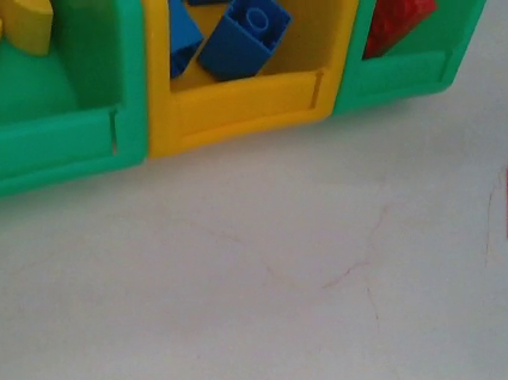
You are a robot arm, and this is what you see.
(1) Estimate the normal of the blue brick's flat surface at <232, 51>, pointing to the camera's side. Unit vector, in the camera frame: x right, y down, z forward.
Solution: [-0.39, 0.75, -0.54]
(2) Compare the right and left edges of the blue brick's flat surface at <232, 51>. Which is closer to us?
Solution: right
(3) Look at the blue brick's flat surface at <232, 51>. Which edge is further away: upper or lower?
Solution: lower
